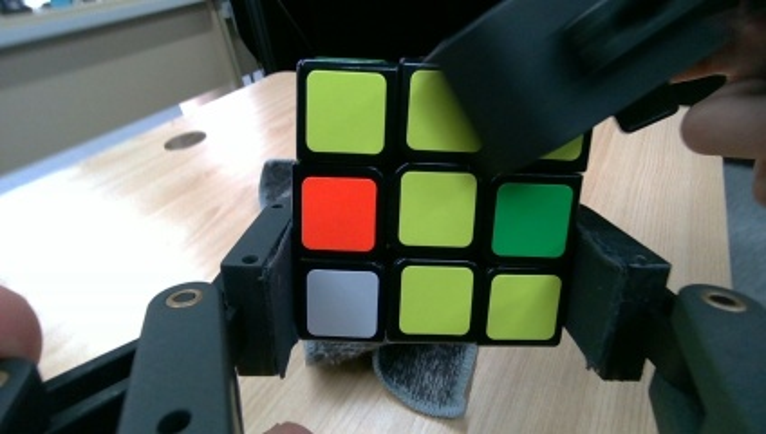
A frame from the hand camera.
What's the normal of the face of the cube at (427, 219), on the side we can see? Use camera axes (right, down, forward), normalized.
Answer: x=-0.05, y=0.23, z=-0.97
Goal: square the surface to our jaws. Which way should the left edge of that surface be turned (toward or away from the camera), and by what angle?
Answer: turn it 3 degrees toward the camera
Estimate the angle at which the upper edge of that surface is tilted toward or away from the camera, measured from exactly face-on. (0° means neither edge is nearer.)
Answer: 14 degrees toward the camera
